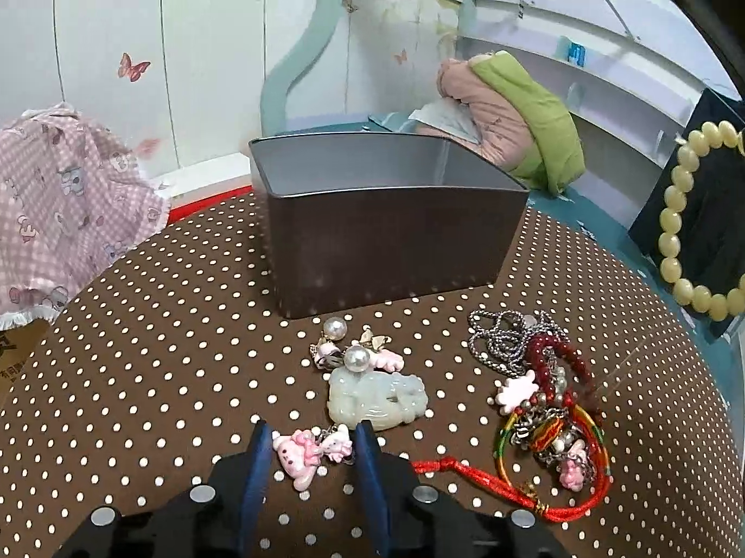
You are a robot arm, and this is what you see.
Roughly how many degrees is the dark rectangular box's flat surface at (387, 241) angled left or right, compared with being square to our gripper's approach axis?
Right by 16 deg.
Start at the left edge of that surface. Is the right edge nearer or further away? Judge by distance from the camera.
Further away.
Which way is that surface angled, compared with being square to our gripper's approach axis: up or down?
Down.
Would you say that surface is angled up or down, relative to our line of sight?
Down.
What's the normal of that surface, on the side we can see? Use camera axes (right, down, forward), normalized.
x=0.35, y=0.62, z=-0.70
